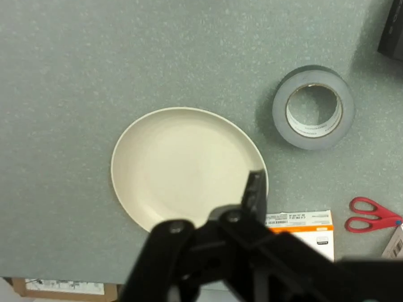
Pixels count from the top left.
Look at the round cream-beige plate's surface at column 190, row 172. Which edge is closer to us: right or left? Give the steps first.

Normal (right, down, forward): [-0.23, 0.41, -0.88]
Result: the right edge

